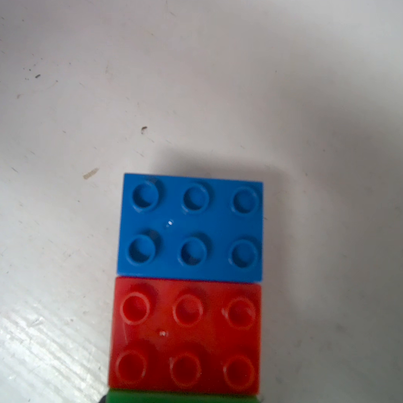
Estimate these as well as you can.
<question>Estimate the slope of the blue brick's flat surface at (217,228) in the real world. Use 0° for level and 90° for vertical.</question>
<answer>11°</answer>
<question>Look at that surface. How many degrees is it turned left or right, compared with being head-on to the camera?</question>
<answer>10° right</answer>
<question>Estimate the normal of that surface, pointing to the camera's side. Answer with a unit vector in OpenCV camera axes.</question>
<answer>x=0.12, y=-0.21, z=-0.97</answer>
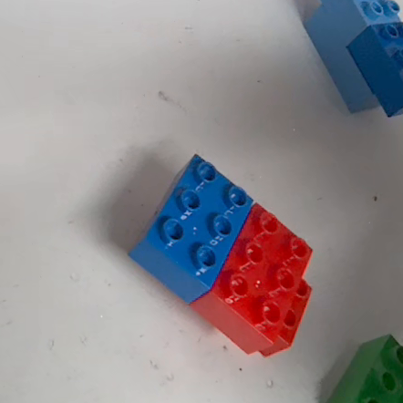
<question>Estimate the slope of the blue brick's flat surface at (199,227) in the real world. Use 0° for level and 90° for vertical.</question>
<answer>6°</answer>
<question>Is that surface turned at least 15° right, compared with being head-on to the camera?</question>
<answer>Yep</answer>
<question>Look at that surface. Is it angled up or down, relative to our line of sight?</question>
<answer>Up</answer>
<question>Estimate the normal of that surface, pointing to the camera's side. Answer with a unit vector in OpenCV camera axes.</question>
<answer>x=0.40, y=-0.40, z=-0.82</answer>
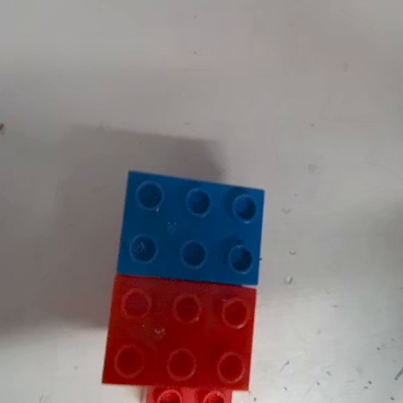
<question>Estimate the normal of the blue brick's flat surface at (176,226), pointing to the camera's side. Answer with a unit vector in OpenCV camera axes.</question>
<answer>x=0.13, y=-0.12, z=-0.98</answer>
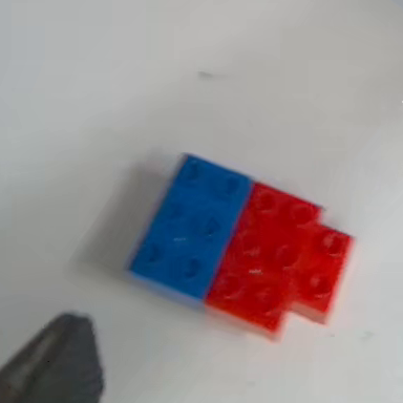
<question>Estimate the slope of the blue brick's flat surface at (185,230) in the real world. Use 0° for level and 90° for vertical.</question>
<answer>5°</answer>
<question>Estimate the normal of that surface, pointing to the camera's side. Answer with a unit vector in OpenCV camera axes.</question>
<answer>x=-0.14, y=-0.29, z=-0.95</answer>
